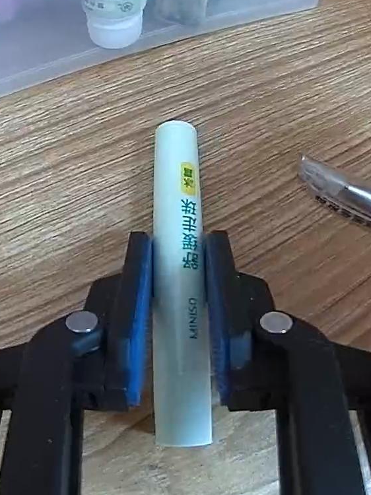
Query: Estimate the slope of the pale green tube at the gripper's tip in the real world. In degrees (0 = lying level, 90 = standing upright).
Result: 2°
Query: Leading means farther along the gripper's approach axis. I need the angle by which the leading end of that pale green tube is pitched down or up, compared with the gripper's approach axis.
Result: up by 42°
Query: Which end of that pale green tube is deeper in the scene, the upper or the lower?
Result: the upper end
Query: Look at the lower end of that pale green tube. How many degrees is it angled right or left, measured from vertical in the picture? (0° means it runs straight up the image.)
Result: right by 1°
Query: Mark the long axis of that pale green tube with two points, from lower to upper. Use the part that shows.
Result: <180, 447> and <176, 120>
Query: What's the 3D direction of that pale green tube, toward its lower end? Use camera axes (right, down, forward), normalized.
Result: x=0.02, y=0.95, z=-0.31
